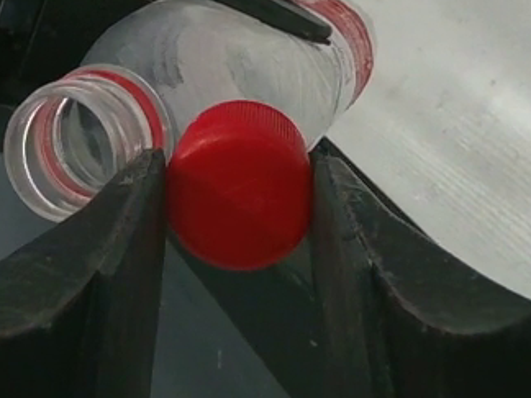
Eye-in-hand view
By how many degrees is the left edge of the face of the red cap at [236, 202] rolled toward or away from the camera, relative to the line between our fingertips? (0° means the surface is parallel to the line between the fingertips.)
1° away.

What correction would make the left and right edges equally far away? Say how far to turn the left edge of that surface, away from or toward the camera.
Turn it 2° toward the camera.

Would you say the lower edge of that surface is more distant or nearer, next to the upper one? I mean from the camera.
More distant.

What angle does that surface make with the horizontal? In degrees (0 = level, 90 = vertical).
42°.

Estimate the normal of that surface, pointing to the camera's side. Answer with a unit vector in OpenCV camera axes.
[0.01, 0.37, -0.93]

